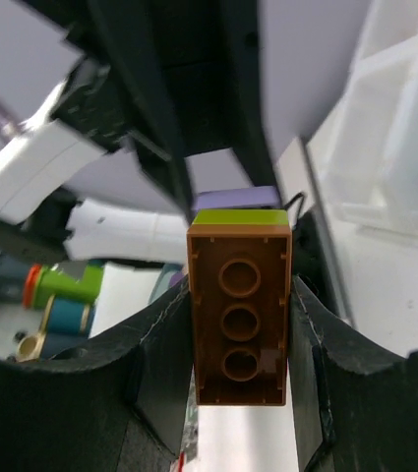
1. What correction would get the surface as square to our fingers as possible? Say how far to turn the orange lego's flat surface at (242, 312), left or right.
0 deg.
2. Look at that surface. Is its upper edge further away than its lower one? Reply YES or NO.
NO
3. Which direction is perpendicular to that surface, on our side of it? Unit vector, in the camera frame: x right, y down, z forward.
[-0.13, 0.29, -0.95]
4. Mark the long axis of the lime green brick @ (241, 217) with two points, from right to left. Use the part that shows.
(288, 217) and (193, 216)
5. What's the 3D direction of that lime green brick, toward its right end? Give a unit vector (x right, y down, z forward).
[0.99, 0.01, -0.12]
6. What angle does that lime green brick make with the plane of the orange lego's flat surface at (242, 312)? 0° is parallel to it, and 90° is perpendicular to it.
1 deg.
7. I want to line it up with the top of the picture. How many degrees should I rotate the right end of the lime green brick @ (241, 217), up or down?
0 deg.
